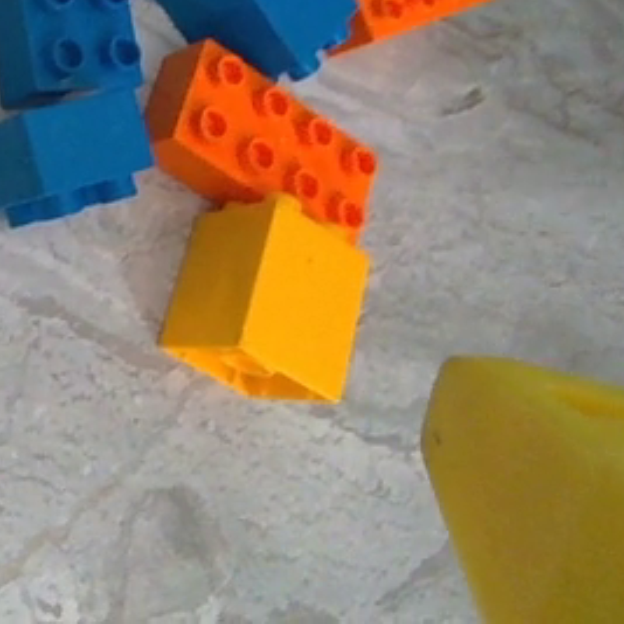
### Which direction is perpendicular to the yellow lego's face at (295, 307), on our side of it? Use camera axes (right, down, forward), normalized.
(0.69, -0.05, -0.72)

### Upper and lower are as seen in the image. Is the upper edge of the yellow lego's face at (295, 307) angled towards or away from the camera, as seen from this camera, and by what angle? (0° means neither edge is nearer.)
4° away from the camera.

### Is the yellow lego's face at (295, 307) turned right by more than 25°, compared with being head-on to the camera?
Yes.

